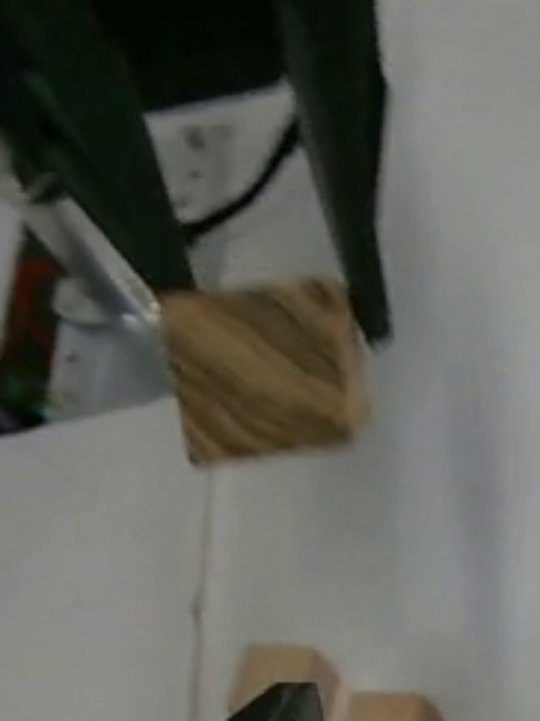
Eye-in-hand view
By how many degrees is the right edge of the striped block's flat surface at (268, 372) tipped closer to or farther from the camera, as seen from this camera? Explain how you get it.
Normal (right, down, forward): (-0.10, 0.05, -0.99)
Result: 6 degrees closer

